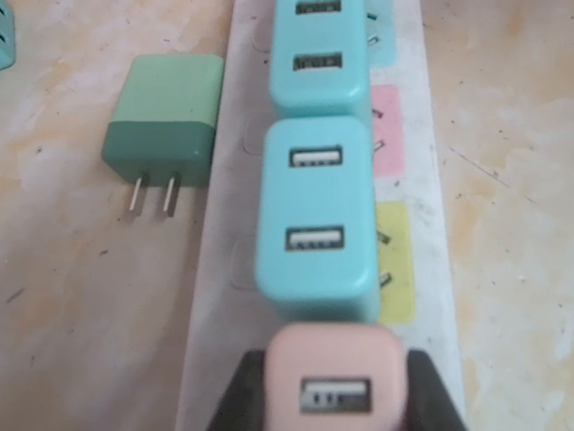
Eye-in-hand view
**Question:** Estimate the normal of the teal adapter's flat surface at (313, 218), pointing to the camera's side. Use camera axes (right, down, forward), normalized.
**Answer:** (-0.11, -0.44, -0.89)

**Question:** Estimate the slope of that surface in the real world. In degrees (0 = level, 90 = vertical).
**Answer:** 8 degrees

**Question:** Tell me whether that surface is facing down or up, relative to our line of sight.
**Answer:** Up

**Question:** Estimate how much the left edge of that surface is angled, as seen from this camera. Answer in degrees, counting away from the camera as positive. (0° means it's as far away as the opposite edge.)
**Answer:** 4

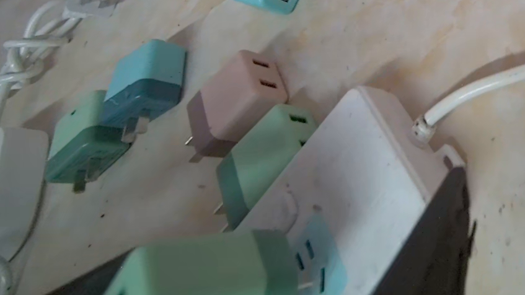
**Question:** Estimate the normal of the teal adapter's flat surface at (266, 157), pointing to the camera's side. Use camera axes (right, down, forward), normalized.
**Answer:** (-0.73, -0.25, -0.63)

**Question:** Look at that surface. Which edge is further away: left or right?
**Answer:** Left

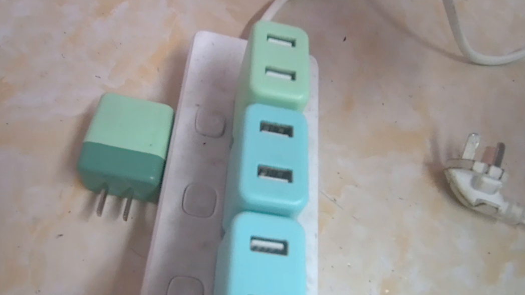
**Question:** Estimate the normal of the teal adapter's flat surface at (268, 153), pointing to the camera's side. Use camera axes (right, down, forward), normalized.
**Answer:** (0.23, -0.54, -0.81)

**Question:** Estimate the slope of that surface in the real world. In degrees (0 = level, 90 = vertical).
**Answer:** 1 degree

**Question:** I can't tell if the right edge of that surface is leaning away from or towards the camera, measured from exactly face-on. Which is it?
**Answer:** Away

